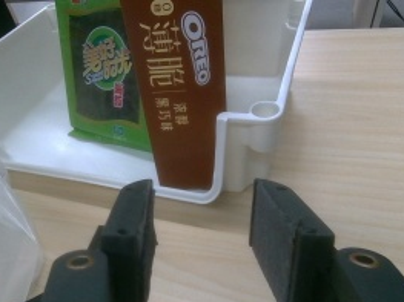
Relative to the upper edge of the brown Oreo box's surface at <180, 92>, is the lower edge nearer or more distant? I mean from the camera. More distant.
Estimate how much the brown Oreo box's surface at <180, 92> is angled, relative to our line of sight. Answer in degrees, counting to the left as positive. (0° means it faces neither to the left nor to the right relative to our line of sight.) 10
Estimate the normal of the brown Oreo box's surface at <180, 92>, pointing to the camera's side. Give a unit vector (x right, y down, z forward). [-0.11, 0.58, -0.81]
